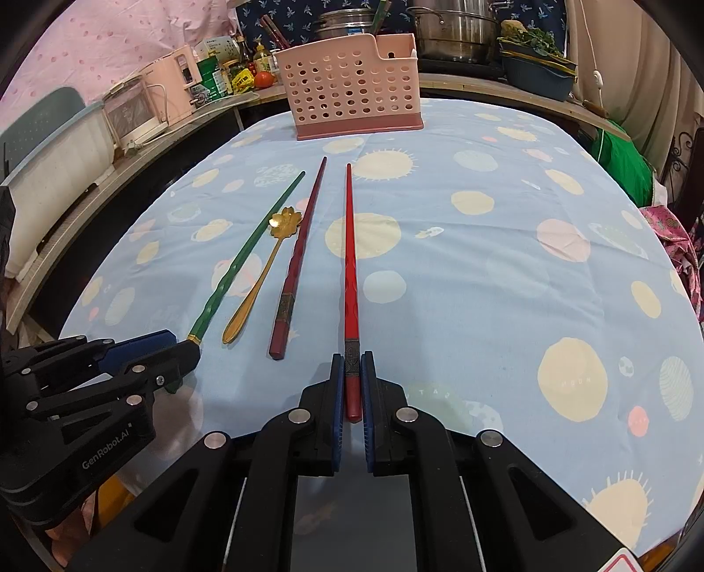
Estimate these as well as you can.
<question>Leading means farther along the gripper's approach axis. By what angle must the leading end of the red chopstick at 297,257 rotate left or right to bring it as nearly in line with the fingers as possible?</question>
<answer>turn it left by 2 degrees</answer>
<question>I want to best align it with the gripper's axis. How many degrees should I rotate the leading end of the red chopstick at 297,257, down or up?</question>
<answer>turn it down by 37 degrees</answer>
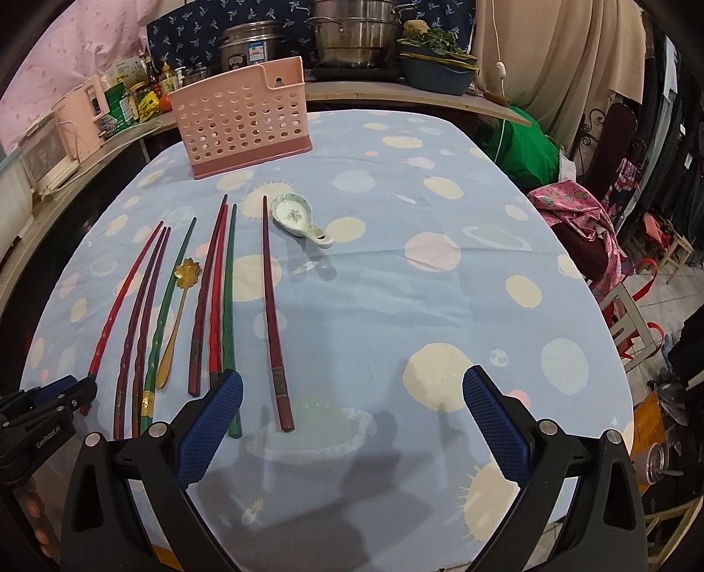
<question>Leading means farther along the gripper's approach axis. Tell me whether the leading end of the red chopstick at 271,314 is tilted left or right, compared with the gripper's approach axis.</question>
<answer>left</answer>
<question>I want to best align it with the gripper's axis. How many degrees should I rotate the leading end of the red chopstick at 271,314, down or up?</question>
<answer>turn it down by 37 degrees</answer>
